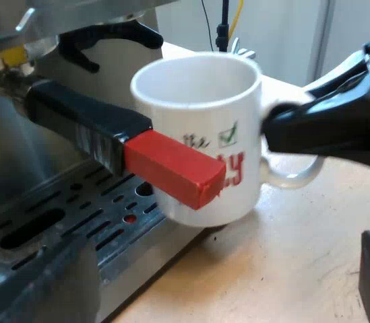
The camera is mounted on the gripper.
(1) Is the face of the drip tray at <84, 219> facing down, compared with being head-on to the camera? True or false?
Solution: false
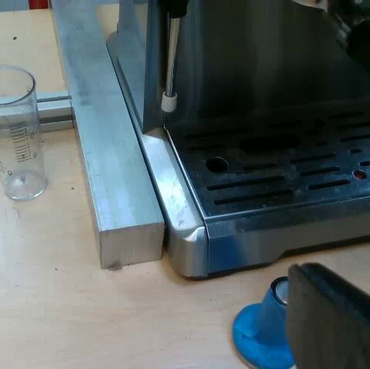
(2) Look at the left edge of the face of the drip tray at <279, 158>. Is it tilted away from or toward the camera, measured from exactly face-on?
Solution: toward
